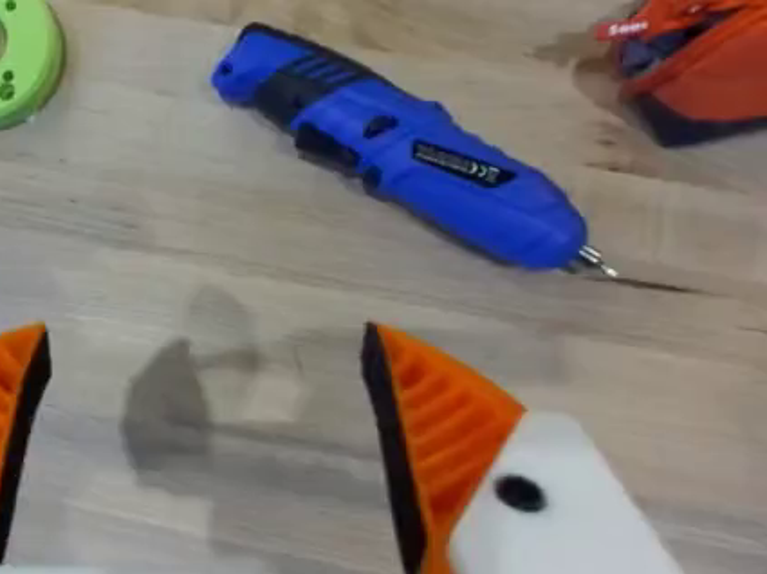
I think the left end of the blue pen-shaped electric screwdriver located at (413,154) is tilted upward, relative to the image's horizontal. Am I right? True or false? true
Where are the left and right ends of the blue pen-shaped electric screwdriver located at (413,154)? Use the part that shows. (229,43) and (614,275)
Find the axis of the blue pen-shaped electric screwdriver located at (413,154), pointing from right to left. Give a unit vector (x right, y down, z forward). [-0.83, -0.56, -0.03]
